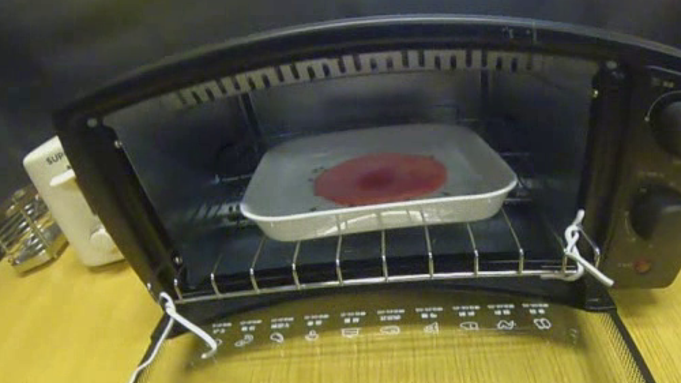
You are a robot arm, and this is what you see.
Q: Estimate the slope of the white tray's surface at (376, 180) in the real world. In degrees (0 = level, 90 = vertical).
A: 1°
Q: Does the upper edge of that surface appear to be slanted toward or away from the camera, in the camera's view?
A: away from the camera
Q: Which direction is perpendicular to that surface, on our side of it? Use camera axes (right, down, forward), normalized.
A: (-0.16, -0.86, -0.48)
